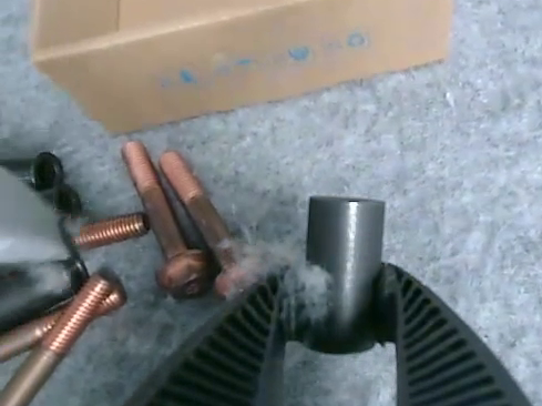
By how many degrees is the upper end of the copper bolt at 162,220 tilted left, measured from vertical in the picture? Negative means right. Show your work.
Ends: upper 130,141; lower 194,297
Result: 22
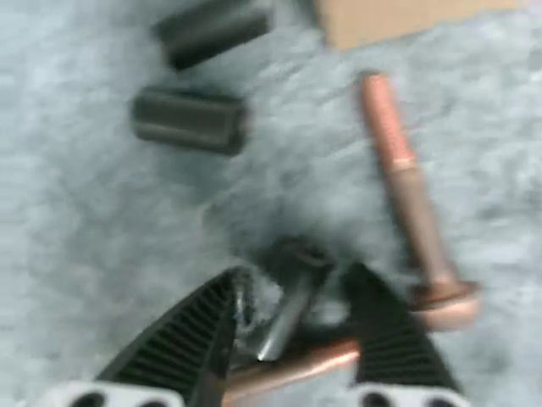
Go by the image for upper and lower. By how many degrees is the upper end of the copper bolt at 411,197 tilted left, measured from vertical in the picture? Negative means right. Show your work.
Ends: upper 370,73; lower 455,328
Result: 18
